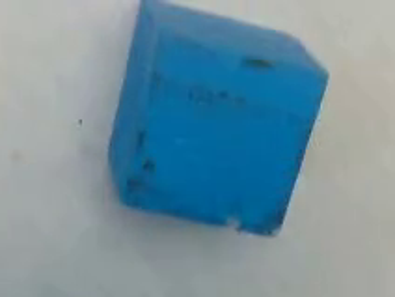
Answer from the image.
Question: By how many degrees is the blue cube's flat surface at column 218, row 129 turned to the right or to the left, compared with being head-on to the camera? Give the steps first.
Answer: Normal (right, down, forward): (0.11, 0.27, -0.96)
Result: Right by 7 degrees

